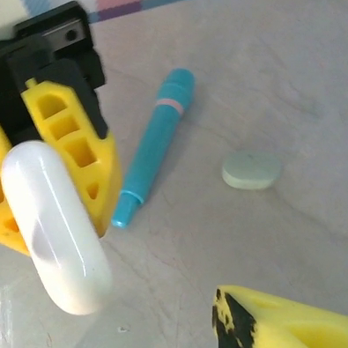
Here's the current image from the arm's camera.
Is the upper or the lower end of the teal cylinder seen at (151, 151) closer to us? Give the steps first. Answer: Ends: upper (186, 69); lower (118, 227)
Axis, lower to upper (right, down, forward): [0.31, -0.82, 0.49]
Result: Lower
